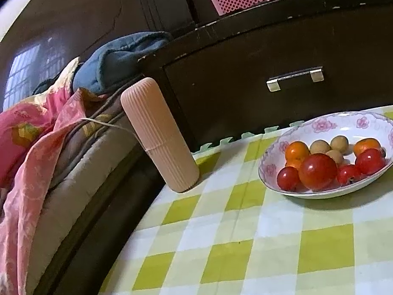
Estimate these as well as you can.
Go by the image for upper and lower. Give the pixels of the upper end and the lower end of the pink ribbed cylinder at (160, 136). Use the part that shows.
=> (135, 83) and (188, 189)
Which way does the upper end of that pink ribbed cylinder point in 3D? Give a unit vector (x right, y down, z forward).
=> (-0.41, -0.83, -0.37)
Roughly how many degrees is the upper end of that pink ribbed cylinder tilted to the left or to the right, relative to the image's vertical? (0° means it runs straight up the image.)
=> To the left by 26 deg
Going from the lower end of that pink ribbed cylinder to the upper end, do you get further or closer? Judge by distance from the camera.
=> Closer
